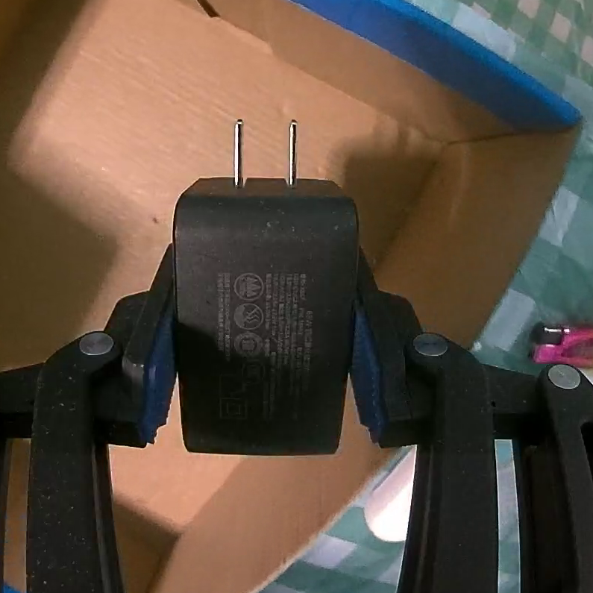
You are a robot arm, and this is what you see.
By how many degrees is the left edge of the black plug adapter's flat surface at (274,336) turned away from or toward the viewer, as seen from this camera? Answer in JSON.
{"direction": "toward", "degrees": 2}
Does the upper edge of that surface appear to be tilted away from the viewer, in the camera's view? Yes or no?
No
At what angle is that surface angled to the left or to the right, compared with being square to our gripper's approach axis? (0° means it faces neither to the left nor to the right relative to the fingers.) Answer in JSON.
{"direction": "none", "degrees": 0}
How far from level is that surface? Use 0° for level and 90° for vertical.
5°
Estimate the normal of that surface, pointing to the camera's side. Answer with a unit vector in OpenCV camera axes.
(0.07, 0.31, -0.95)
